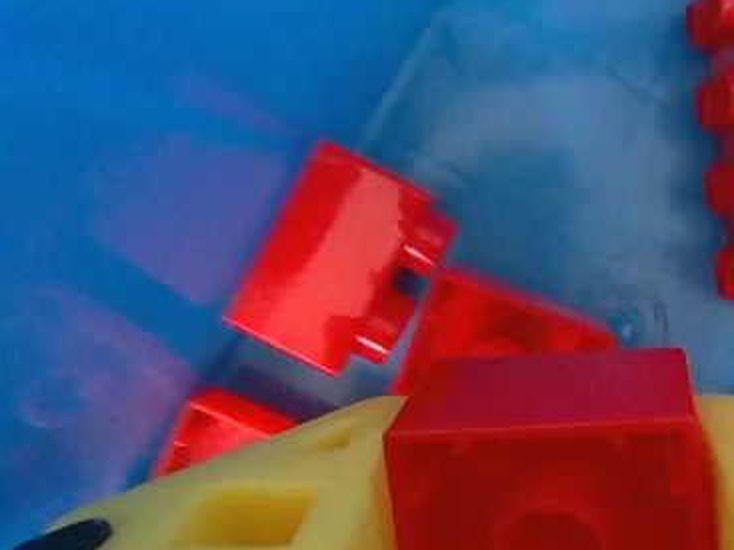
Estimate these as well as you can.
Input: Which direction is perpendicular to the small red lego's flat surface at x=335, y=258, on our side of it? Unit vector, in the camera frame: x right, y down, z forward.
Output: [-0.11, 0.08, -0.99]
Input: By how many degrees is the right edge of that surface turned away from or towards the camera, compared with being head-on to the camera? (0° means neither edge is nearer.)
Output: 9° towards the camera.
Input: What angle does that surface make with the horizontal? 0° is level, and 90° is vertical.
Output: 3°.
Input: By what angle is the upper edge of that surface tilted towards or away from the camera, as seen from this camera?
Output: 3° towards the camera.
